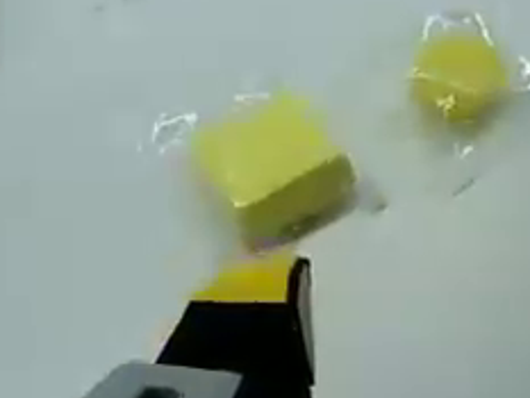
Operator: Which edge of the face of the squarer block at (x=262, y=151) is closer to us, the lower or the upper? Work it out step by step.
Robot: Normal (right, down, forward): [-0.16, -0.56, -0.81]
Result: Lower
